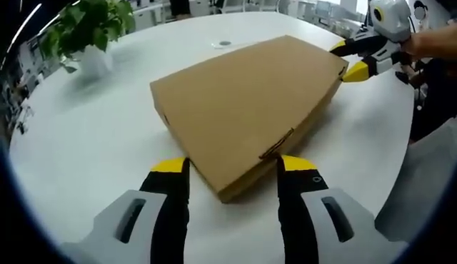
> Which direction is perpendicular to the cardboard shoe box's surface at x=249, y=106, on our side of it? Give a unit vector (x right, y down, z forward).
x=-0.03, y=-0.56, z=-0.83
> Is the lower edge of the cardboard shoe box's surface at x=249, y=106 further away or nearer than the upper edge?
Nearer
